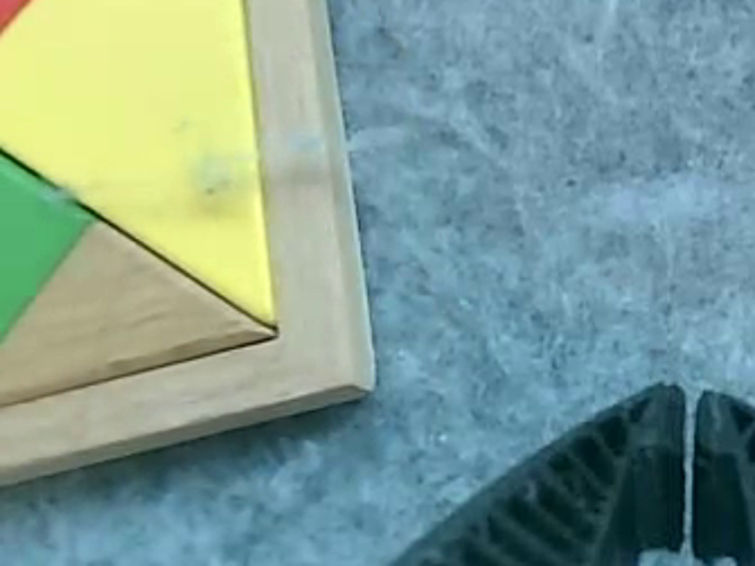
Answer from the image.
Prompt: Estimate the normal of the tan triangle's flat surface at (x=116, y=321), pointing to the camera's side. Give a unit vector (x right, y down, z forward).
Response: x=-0.39, y=-0.22, z=-0.89

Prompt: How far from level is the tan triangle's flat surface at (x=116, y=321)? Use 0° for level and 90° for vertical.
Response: 0°

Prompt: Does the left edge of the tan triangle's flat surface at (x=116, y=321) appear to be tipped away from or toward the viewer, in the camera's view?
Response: away

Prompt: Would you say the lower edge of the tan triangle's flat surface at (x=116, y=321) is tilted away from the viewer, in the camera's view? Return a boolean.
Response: false

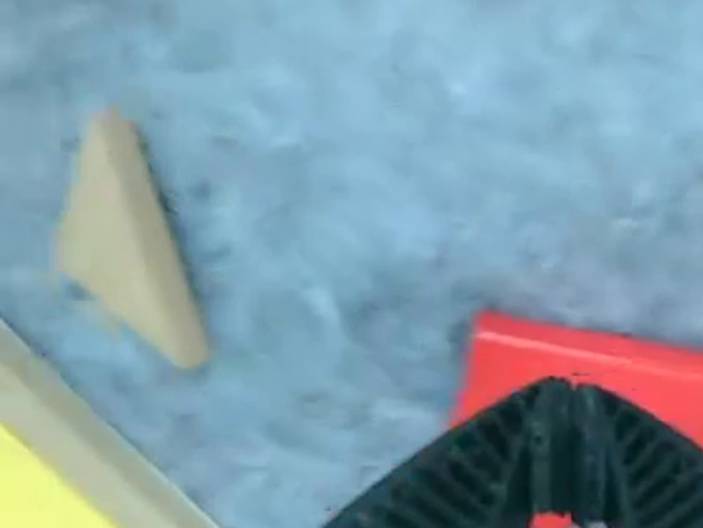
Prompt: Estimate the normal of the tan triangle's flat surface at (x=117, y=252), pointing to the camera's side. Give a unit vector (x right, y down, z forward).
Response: x=-0.53, y=0.32, z=-0.78

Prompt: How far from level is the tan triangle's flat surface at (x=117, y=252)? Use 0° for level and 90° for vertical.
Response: 9°

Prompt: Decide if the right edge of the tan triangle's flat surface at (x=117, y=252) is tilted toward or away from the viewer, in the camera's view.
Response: toward

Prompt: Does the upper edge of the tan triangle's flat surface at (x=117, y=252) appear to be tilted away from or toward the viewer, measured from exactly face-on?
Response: toward

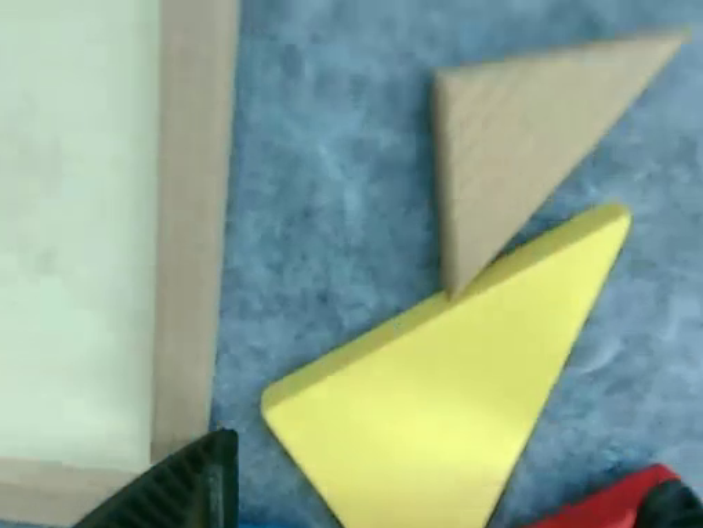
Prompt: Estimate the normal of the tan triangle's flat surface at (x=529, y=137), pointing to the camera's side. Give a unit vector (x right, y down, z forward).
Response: x=0.07, y=0.36, z=-0.93

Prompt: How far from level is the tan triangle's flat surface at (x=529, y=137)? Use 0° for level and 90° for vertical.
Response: 3°

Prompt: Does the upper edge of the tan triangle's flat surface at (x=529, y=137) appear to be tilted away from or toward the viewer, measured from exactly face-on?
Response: toward

